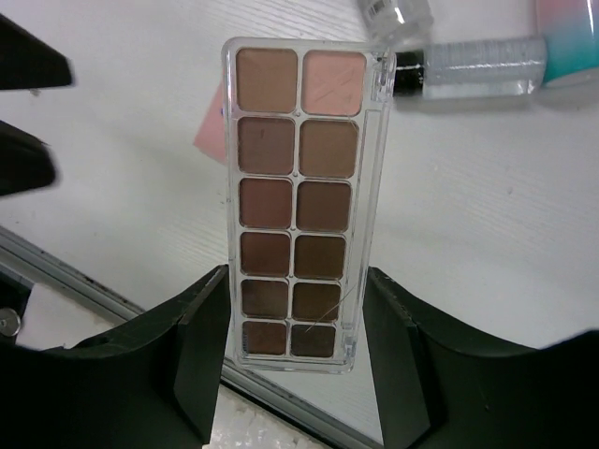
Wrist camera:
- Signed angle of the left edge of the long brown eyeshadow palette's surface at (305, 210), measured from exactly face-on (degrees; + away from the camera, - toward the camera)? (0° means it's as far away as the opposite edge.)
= 2
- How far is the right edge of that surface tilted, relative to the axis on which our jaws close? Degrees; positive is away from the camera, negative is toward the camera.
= -2
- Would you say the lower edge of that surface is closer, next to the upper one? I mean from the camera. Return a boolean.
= false
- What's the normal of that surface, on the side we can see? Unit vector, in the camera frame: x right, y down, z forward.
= [-0.04, 0.40, -0.92]
